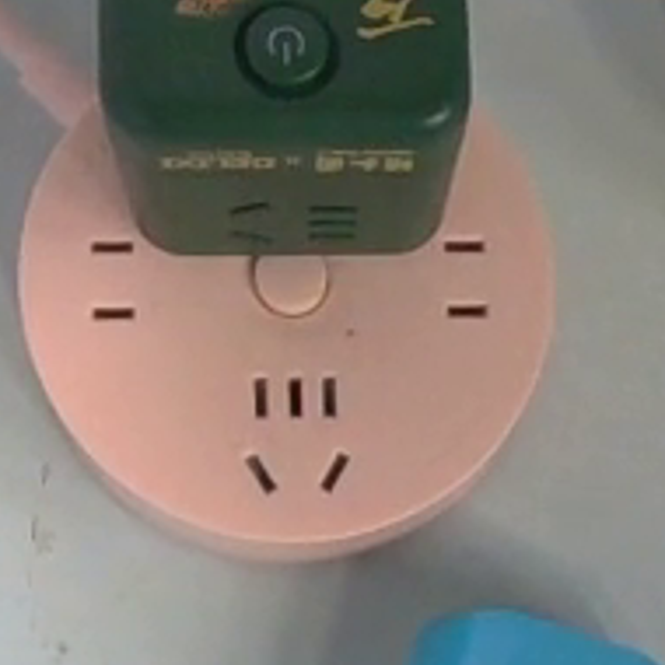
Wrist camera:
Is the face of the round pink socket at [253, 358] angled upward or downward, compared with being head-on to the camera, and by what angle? Up by 14°.
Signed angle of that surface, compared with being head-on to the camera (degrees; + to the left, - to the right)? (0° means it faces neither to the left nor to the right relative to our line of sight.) 0
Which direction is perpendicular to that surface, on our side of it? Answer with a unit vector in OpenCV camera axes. x=0.05, y=-0.26, z=-0.96
